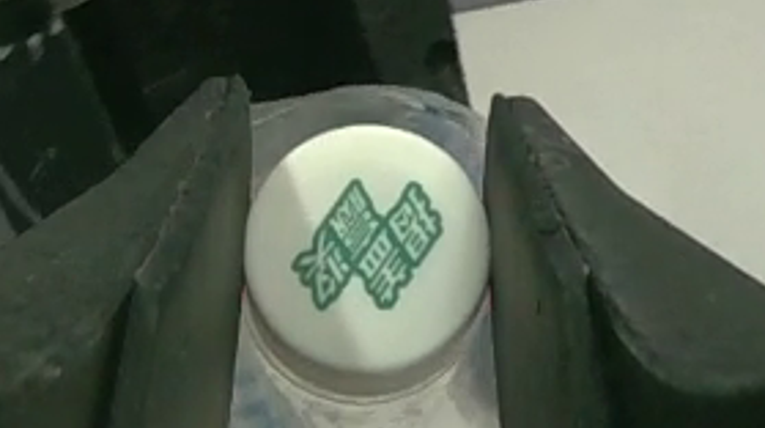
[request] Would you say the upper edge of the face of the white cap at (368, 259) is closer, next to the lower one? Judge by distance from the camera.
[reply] No.
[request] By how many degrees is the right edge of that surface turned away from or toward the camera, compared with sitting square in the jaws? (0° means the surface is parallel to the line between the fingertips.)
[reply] Away by 2 degrees.
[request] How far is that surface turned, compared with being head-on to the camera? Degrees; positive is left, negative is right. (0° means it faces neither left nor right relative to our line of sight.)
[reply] -2
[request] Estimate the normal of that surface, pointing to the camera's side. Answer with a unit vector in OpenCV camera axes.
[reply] [0.04, -0.24, -0.97]
